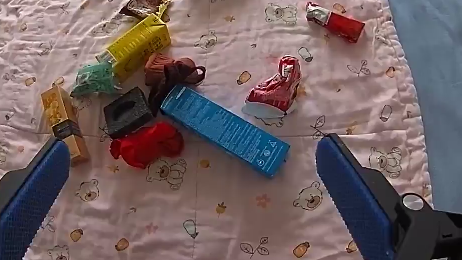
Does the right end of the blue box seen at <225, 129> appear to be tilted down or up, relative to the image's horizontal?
down
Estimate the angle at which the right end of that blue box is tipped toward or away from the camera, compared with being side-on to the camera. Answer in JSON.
{"direction": "toward", "degrees": 14}
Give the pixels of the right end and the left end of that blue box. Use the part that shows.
<282, 163> and <168, 93>
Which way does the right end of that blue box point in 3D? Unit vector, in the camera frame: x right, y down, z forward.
(0.83, 0.51, -0.22)
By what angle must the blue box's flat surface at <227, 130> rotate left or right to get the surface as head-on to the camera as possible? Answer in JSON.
{"turn": "right", "degrees": 6}
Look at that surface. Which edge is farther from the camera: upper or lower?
the upper edge
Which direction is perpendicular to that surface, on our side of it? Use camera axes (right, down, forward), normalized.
(-0.09, -0.26, -0.96)
